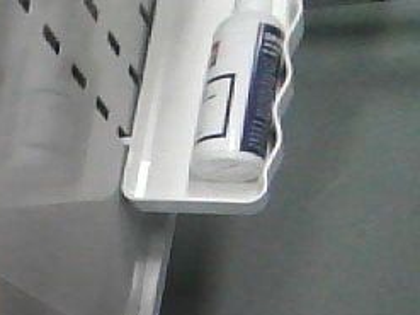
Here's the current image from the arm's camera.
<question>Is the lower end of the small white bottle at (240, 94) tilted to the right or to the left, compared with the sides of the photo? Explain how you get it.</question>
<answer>Ends: lower (225, 181); upper (255, 0)
Result: Left</answer>
